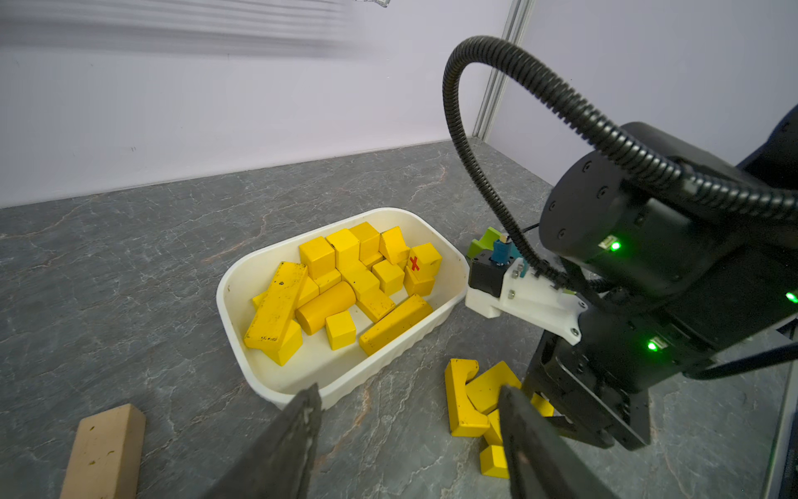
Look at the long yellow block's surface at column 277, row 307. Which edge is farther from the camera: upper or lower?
the upper edge

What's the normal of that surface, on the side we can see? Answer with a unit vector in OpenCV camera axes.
(0.15, -0.72, -0.67)

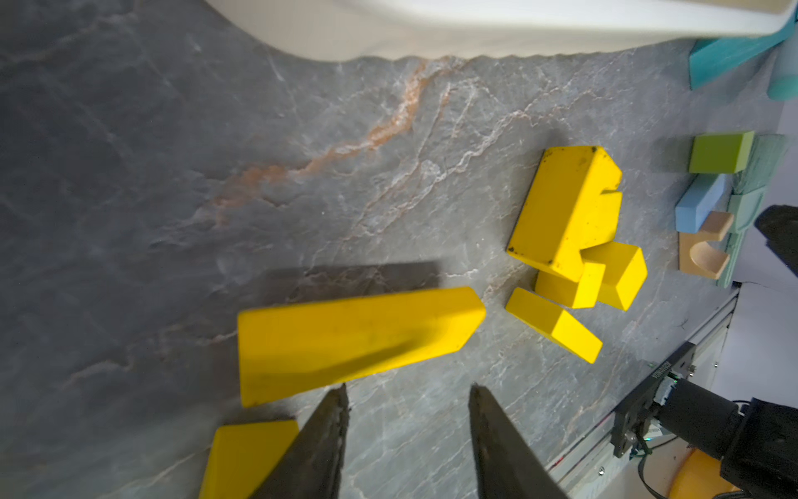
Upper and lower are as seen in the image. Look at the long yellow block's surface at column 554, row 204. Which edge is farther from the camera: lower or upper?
the upper edge

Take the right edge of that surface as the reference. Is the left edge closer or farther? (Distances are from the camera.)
farther

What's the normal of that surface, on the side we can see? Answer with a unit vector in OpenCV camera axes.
(-0.77, -0.30, -0.56)

